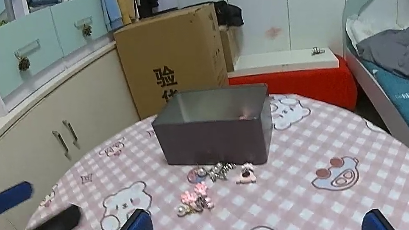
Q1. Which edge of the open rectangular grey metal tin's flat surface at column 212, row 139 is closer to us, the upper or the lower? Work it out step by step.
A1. Normal (right, down, forward): x=-0.28, y=0.51, z=-0.81
Result: Upper.

